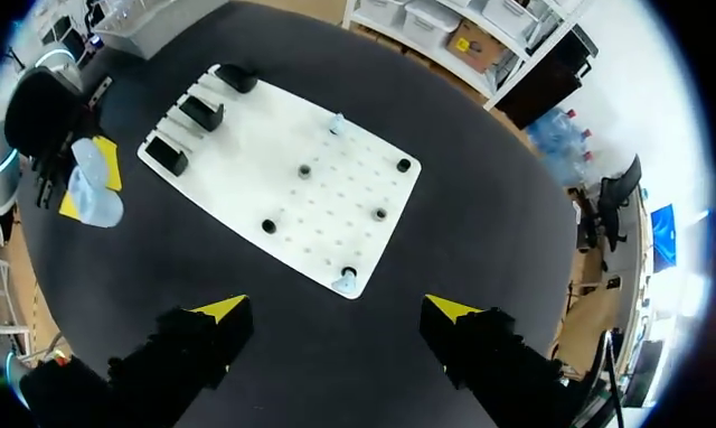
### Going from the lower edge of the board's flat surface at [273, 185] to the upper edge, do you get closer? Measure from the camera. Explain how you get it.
Normal (right, down, forward): [0.20, -0.22, -0.95]
Result: no

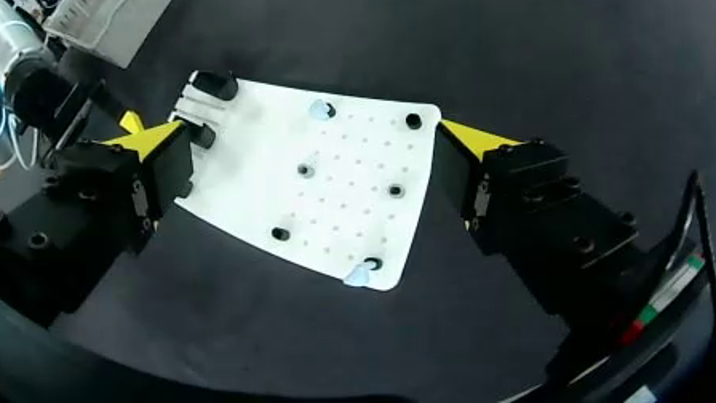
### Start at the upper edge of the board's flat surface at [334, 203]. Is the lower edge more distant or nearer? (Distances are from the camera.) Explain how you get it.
Normal (right, down, forward): [-0.29, -0.16, -0.94]
Result: nearer

